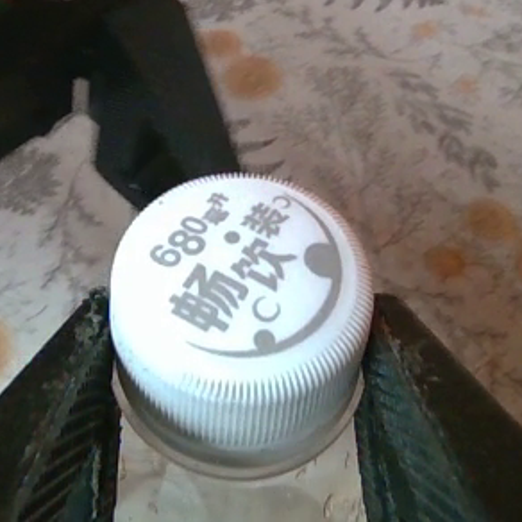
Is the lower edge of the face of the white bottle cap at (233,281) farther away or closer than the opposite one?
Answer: closer
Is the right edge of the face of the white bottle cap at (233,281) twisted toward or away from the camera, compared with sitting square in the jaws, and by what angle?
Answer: away from the camera by 4°
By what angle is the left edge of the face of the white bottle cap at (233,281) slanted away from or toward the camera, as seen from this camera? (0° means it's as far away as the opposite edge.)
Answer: toward the camera by 4°
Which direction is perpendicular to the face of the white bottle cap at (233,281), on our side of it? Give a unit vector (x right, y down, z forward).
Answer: x=0.10, y=-0.48, z=-0.87
